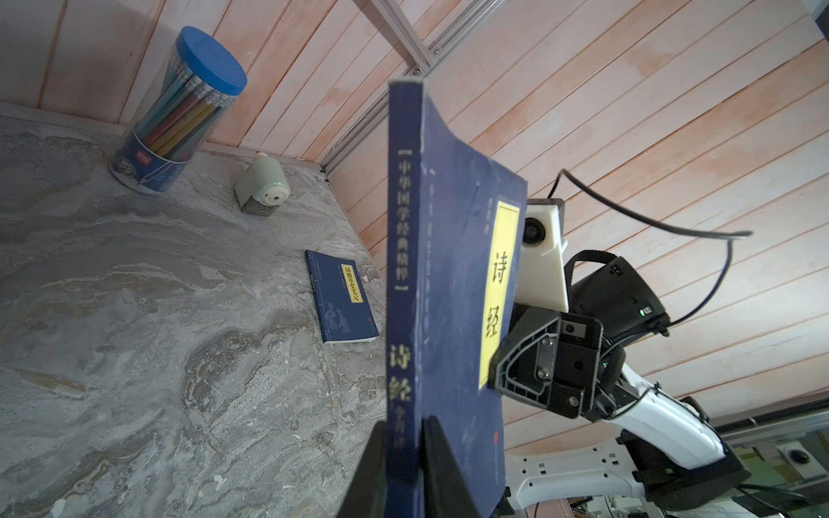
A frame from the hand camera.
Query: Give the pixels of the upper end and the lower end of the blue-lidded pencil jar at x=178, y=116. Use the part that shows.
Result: x=221, y=44 and x=134, y=189
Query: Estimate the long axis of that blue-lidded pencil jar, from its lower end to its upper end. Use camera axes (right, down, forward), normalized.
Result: (0.78, -0.50, -0.39)
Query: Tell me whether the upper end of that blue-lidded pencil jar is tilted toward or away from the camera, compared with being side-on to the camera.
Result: toward
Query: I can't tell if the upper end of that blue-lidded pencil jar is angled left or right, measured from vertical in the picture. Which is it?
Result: right
